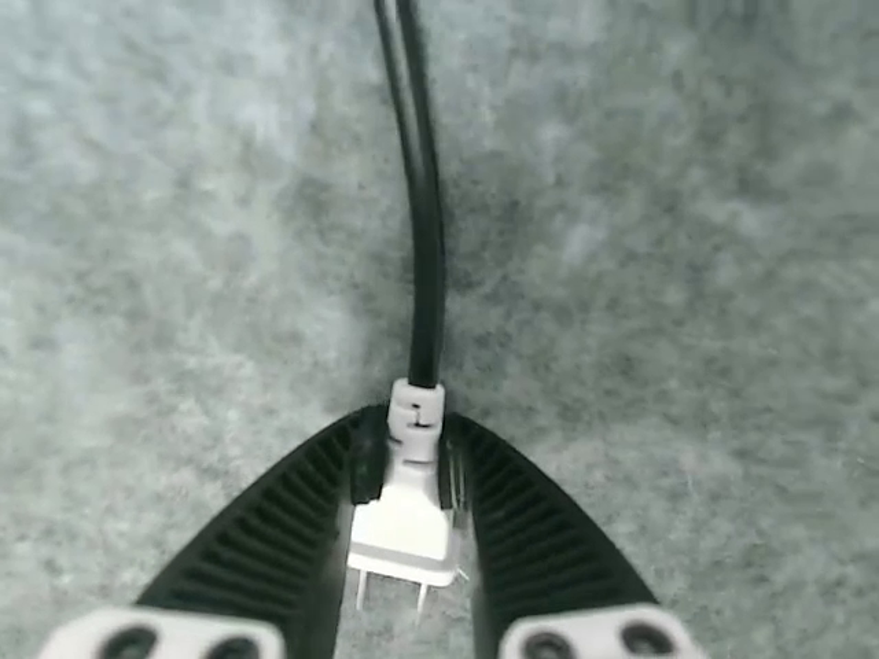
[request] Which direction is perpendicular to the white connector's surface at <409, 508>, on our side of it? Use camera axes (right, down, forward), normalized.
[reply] [-0.14, 0.38, -0.91]
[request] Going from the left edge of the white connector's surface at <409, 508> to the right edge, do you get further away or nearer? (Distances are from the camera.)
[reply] nearer
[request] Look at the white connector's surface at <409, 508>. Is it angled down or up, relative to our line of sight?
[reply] down
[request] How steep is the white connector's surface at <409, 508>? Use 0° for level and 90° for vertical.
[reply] 5 deg
